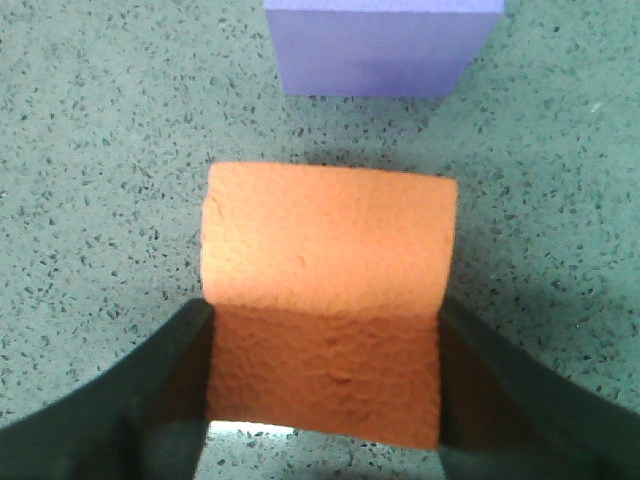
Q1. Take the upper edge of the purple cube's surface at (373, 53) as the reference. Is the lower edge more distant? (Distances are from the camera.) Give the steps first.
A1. Normal (right, down, forward): x=-0.05, y=1.00, z=-0.05
Result: Yes

